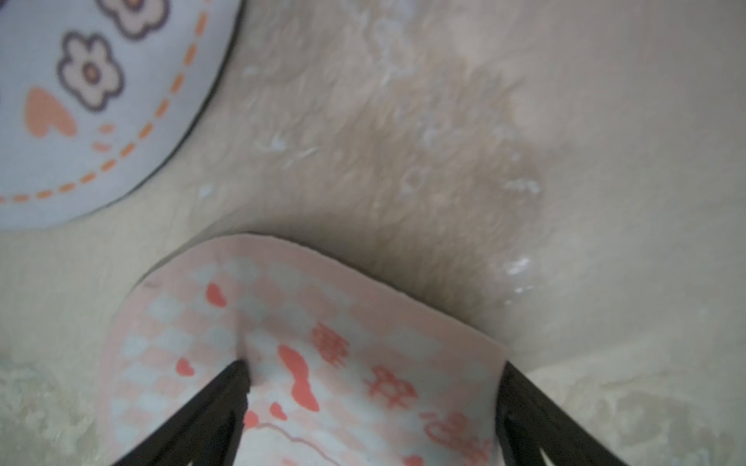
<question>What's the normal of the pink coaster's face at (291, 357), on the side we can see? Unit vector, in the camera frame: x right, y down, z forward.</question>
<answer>(-0.11, 0.25, -0.96)</answer>
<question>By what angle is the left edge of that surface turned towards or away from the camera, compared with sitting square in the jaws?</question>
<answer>7 degrees away</answer>
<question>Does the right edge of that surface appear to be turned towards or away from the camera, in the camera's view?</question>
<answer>towards</answer>
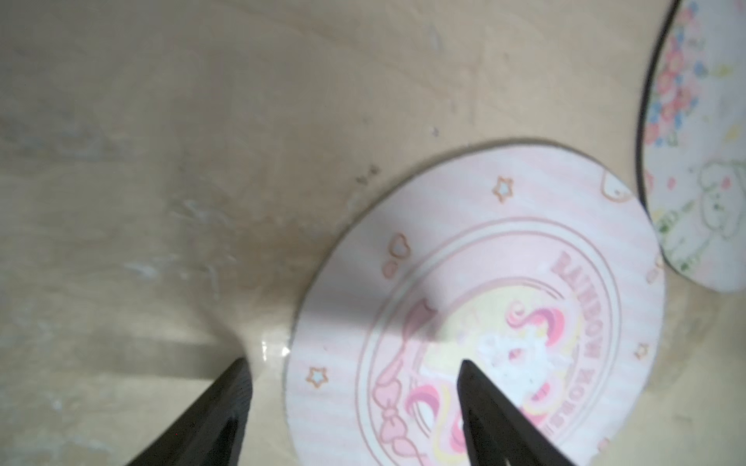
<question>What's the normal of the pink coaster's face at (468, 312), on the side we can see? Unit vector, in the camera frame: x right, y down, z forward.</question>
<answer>(0.22, 0.26, -0.94)</answer>
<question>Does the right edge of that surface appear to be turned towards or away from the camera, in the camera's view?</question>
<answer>away</answer>
